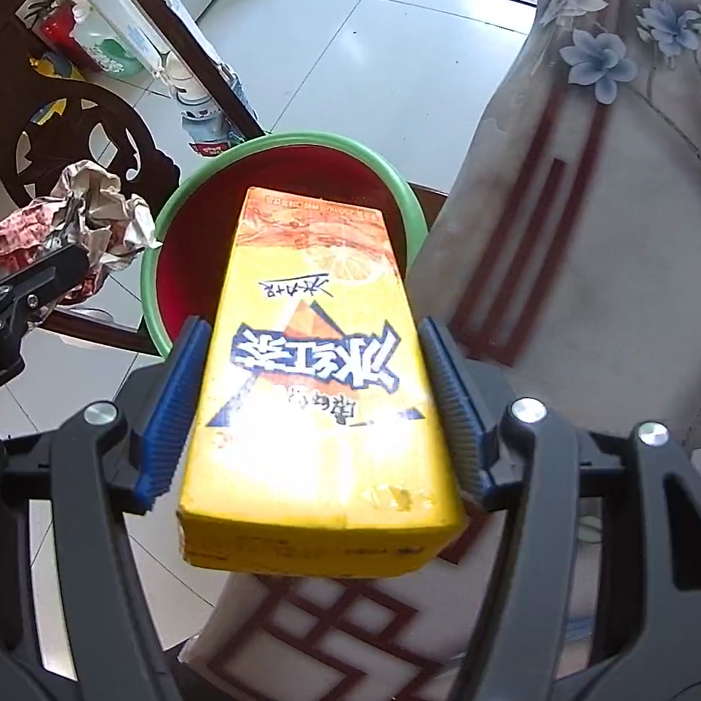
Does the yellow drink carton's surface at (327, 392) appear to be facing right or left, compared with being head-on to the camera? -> Right
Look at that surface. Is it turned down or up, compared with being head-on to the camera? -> Up
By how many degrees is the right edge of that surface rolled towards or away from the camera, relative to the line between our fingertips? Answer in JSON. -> {"direction": "away", "degrees": 8}
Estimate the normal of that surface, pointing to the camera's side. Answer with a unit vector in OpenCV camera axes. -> x=0.19, y=-0.68, z=-0.71
